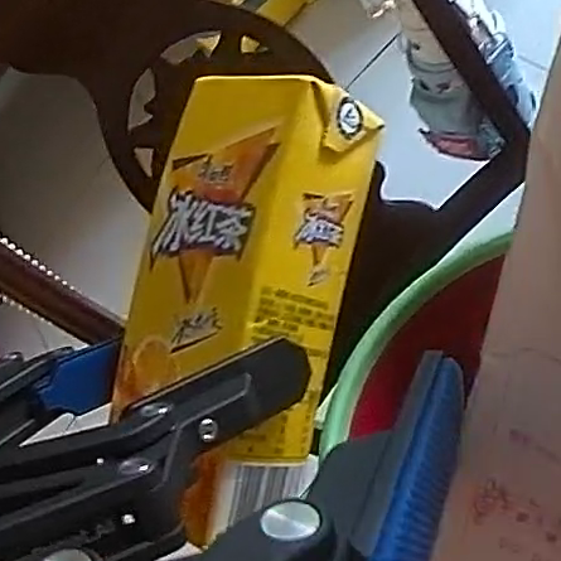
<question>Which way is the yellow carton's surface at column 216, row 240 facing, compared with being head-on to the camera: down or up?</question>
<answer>up</answer>
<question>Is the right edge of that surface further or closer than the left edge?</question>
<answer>closer</answer>
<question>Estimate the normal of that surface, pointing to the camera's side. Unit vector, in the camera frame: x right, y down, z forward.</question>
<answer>[-0.68, -0.17, -0.71]</answer>
